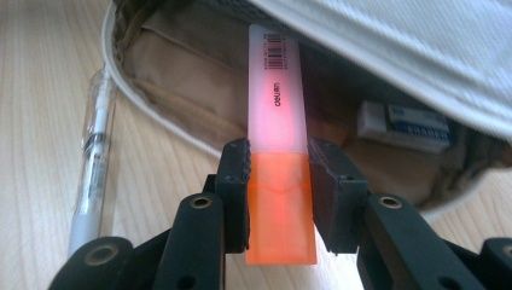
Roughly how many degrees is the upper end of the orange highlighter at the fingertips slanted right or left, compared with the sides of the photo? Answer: 2 deg left
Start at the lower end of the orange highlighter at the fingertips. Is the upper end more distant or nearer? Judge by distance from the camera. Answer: more distant
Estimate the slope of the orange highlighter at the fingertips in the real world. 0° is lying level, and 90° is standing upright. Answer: 4 deg
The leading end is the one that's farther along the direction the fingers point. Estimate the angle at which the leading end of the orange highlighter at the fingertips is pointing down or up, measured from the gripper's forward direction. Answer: 45 deg up
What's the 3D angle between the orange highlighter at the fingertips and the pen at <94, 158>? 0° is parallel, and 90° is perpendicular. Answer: 9 deg
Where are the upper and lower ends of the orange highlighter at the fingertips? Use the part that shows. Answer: <275, 22> and <281, 264>
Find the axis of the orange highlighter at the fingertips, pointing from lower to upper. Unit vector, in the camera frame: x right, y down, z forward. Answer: (0.01, -0.89, 0.45)
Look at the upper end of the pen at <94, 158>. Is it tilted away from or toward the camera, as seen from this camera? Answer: away
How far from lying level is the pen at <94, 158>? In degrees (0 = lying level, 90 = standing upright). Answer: 1 deg
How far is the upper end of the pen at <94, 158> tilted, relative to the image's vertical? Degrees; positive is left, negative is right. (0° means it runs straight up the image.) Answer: -6
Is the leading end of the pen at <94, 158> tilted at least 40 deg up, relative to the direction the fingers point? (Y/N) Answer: Y
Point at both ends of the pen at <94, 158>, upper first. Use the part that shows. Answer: <104, 67> and <84, 254>
